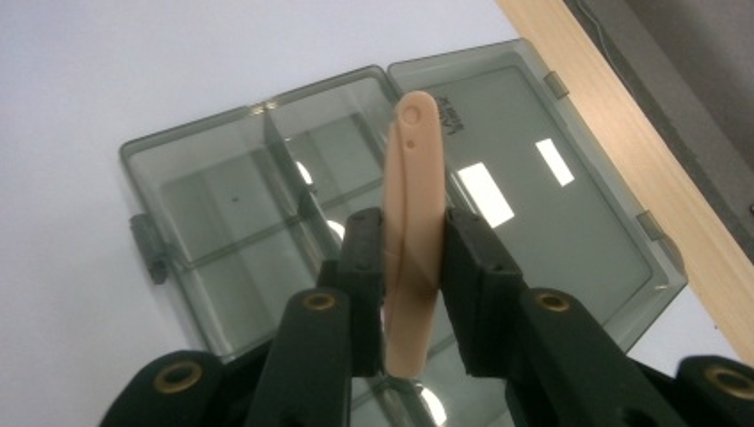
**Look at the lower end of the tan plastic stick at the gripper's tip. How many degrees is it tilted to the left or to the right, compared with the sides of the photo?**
3° to the left.

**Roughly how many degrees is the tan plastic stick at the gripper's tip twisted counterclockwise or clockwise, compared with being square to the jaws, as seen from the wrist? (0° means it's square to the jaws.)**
0°.

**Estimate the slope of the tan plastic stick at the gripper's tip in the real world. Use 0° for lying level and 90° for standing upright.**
35°.

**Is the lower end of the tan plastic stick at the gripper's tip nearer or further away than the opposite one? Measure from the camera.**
Further away.

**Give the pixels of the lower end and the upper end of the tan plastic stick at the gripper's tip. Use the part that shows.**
[407, 377] and [419, 93]

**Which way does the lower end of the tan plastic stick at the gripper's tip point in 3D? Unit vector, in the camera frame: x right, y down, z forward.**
(-0.01, 0.95, 0.31)

